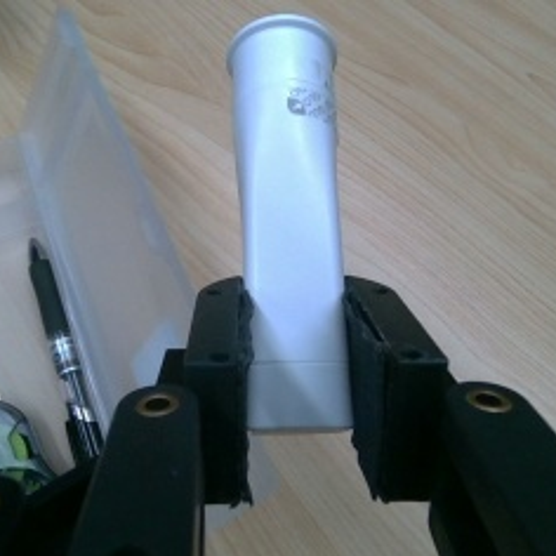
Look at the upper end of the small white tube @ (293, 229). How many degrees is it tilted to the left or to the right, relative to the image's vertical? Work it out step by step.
Ends: upper (280, 16); lower (304, 428)
Result: 3 degrees to the left
